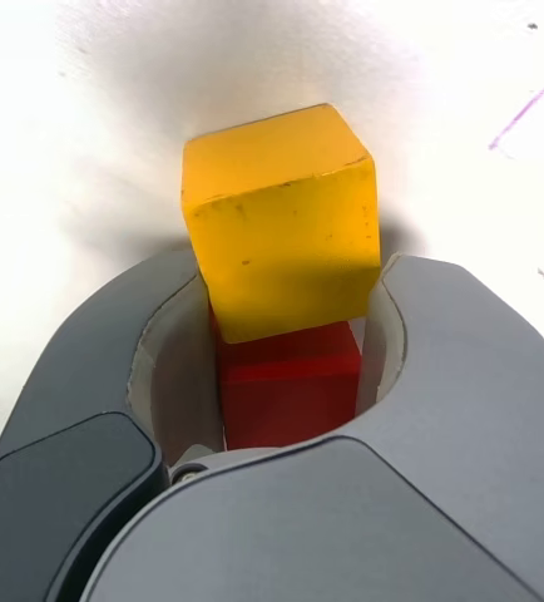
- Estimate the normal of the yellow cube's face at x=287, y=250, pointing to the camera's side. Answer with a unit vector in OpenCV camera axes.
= [0.12, 0.54, -0.84]
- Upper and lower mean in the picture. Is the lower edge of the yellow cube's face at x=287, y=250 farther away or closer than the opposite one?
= Farther away
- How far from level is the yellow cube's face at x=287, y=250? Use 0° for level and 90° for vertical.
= 3 degrees
